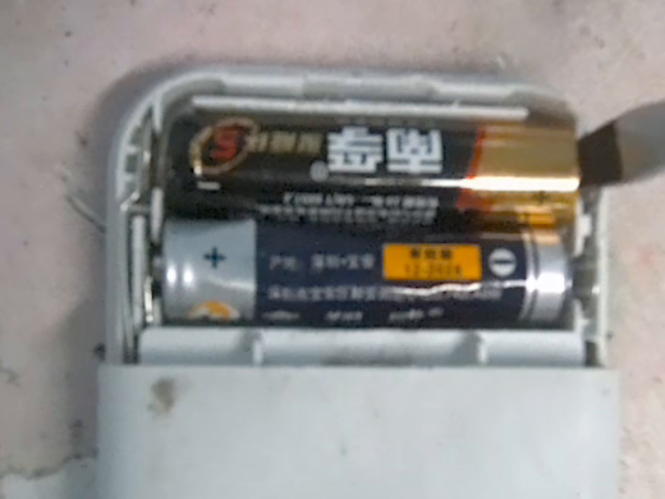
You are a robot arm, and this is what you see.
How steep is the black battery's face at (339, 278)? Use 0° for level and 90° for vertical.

3 degrees.

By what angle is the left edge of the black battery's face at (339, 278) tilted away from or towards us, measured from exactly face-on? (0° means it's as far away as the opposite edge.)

4 degrees towards.

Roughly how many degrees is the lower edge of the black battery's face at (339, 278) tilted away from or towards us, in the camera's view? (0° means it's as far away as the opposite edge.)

5 degrees towards.

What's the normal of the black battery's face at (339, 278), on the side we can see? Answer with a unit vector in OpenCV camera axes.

[0.06, -0.12, -0.99]

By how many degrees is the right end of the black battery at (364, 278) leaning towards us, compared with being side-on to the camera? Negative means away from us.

-6

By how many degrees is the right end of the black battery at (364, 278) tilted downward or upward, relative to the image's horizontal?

2 degrees down.

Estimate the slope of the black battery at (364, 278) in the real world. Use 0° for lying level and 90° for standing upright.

2 degrees.

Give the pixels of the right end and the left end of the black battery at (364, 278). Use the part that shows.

(570, 284) and (160, 272)

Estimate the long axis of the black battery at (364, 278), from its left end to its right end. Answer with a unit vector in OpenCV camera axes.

[1.00, 0.03, 0.07]

